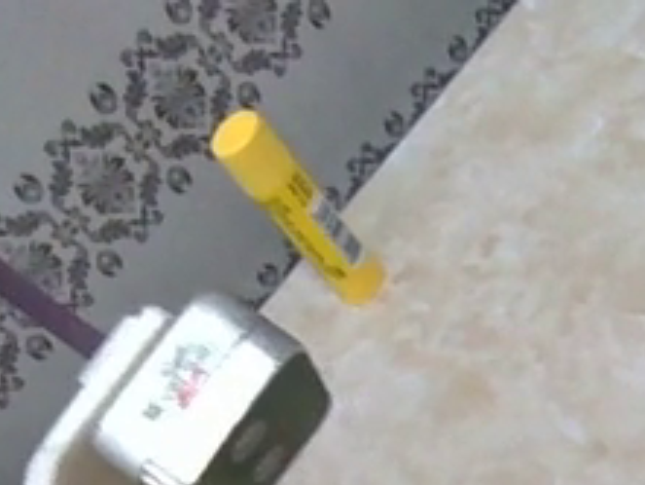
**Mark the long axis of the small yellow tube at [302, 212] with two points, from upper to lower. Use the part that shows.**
[224, 122] and [375, 296]

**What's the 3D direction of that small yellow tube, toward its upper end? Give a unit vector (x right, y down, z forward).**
x=-0.57, y=-0.62, z=-0.55

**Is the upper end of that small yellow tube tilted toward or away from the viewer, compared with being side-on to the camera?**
Toward

